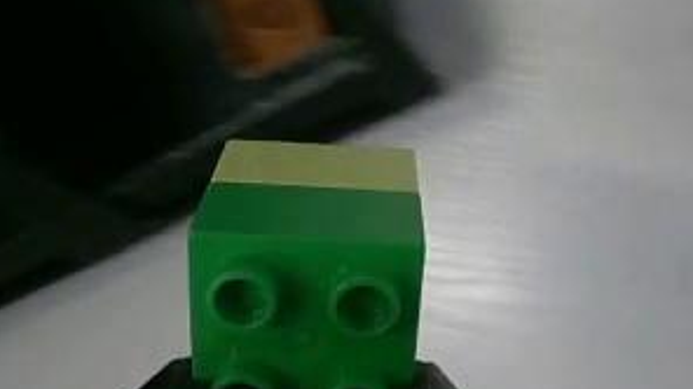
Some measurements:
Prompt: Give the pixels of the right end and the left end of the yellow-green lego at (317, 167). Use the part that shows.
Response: (418, 172) and (214, 161)

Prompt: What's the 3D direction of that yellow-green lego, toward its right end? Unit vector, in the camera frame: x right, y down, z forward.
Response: x=1.00, y=0.06, z=-0.02

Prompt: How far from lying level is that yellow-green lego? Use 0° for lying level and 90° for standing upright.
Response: 17 deg.

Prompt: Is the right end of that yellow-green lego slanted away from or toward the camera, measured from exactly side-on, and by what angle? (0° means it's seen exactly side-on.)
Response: 3 deg toward.

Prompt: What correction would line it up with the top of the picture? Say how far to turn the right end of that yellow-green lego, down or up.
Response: Turn it 3 deg up.

